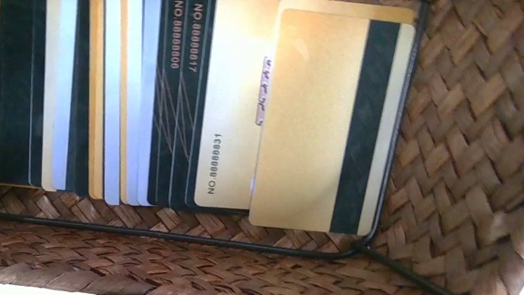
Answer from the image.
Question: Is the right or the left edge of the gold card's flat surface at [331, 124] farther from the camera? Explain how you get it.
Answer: Normal (right, down, forward): [0.24, 0.03, -0.97]
Result: Right

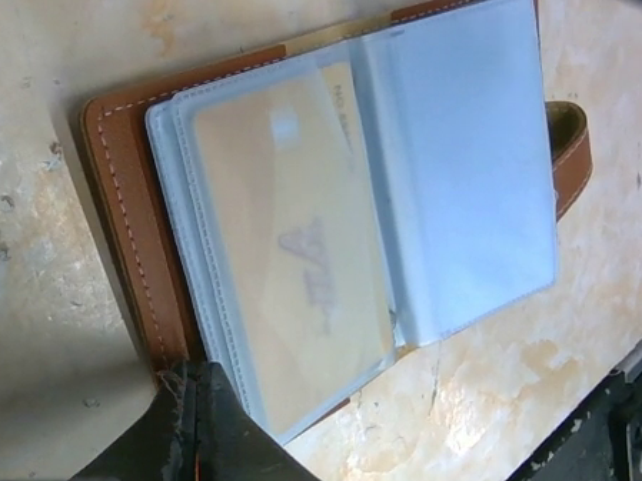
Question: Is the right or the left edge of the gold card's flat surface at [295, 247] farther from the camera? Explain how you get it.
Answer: Normal (right, down, forward): [0.69, 0.05, -0.72]
Result: Right

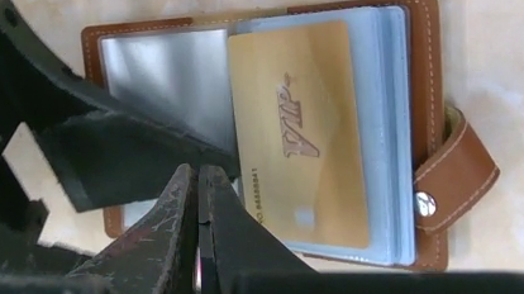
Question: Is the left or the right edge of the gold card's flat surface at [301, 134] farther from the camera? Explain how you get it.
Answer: Normal (right, down, forward): [-0.49, 0.19, -0.85]
Result: Left

